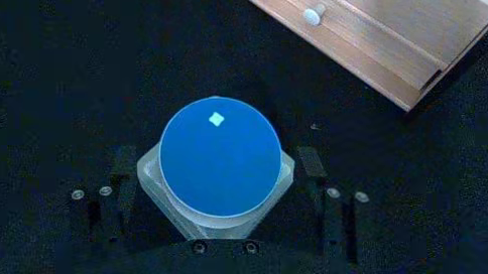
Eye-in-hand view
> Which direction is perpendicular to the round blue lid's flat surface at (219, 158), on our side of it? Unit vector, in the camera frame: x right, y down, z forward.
(0.08, -0.37, -0.92)
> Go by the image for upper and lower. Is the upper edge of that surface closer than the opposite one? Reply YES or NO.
NO
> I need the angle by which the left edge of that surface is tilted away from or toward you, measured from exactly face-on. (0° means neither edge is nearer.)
Toward me by 2 degrees.
